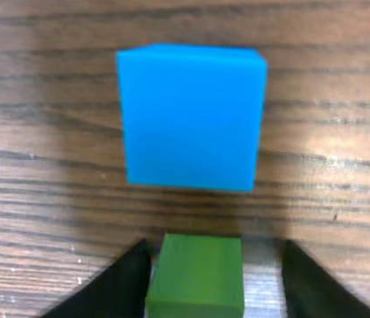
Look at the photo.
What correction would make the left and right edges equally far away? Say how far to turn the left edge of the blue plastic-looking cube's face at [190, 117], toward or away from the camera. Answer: turn it 7° toward the camera
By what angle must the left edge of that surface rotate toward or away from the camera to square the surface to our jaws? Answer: turn it 2° toward the camera
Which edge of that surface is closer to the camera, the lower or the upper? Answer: the upper edge
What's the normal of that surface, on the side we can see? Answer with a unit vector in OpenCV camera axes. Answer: [-0.14, 0.37, -0.92]
